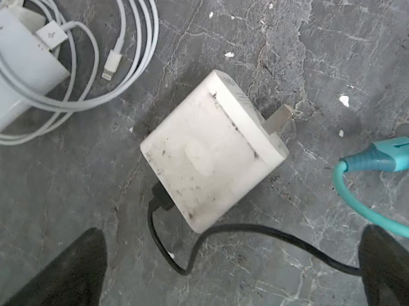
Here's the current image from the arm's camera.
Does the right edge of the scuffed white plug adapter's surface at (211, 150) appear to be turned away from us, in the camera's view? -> No
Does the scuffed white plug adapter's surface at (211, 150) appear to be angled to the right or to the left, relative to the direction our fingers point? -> Left
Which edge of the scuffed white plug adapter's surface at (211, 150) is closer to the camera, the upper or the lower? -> Upper
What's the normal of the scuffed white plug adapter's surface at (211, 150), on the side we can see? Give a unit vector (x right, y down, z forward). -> (-0.37, 0.15, -0.92)
